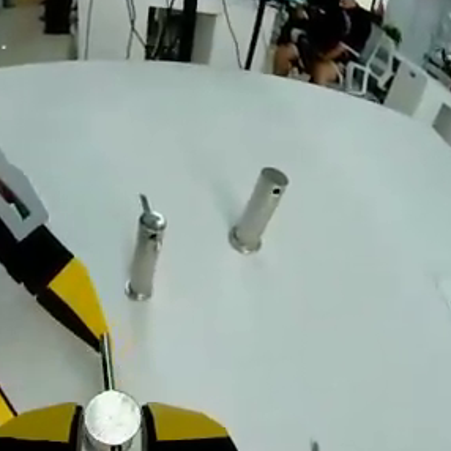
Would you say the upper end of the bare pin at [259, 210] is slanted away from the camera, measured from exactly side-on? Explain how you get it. Ends: upper [279, 169]; lower [238, 250]
Axis, lower to upper (right, down, forward): (0.32, -0.68, -0.66)
Result: No
